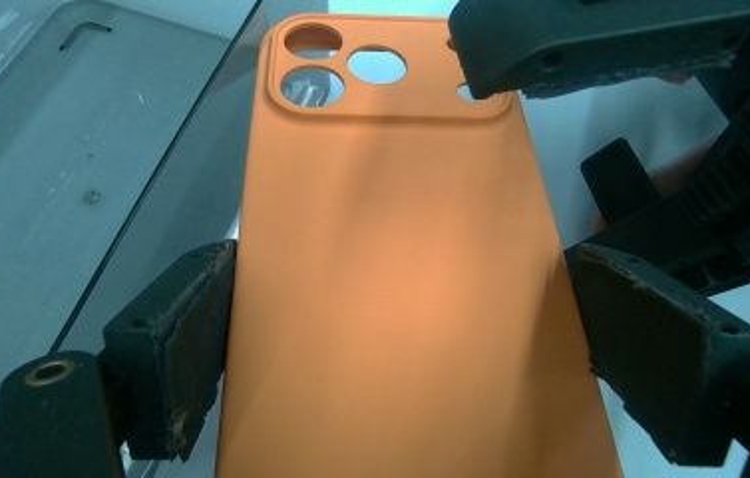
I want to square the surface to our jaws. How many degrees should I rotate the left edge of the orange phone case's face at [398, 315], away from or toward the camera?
turn it 5 deg away from the camera

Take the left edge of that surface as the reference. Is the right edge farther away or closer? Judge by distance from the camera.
farther away

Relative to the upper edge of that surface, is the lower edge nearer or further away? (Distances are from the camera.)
nearer

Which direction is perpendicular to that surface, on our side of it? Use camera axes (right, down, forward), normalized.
[0.11, -0.36, -0.93]

